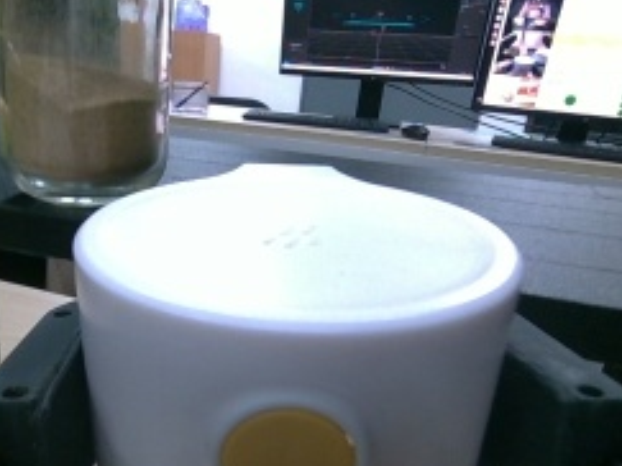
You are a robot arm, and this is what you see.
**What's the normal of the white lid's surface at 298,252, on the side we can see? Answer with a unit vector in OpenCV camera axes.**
(0.09, -0.92, -0.37)

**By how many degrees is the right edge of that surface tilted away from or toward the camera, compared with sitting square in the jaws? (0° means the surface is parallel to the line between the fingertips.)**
Away from the camera by 1 deg

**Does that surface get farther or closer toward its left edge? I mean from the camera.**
Closer

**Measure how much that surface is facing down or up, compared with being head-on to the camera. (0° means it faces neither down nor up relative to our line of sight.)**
Up by 66 deg

